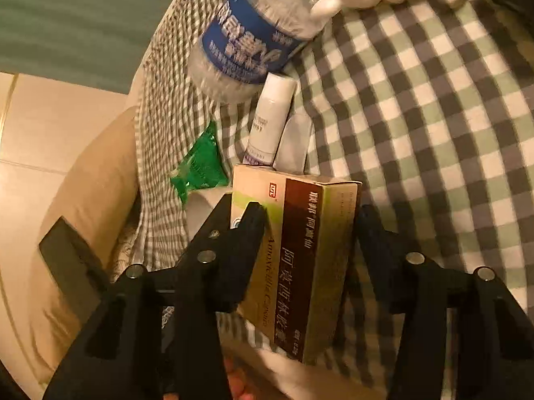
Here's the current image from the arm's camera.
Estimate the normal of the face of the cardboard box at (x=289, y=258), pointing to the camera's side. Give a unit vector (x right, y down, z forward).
x=-0.78, y=0.10, z=-0.62
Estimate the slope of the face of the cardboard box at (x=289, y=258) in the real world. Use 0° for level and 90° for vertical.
3°
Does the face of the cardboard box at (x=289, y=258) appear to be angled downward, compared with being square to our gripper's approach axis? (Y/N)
N
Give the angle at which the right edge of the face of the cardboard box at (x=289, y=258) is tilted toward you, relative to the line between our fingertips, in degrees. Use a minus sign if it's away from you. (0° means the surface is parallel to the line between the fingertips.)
41
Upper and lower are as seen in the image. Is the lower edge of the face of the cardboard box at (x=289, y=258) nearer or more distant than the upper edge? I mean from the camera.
more distant
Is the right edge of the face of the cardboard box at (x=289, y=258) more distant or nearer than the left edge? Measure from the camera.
nearer
